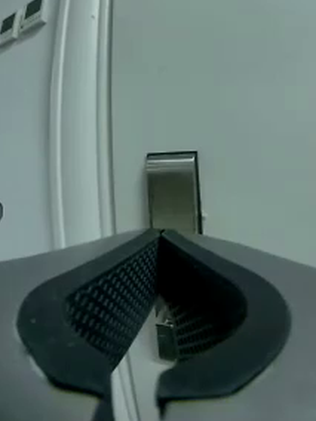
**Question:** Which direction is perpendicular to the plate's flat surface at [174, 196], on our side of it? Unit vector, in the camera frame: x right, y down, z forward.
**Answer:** [-0.38, 0.22, -0.90]

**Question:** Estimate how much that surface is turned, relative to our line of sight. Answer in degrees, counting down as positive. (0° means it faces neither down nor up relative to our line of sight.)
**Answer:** 10

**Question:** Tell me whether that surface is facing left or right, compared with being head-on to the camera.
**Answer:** Left.

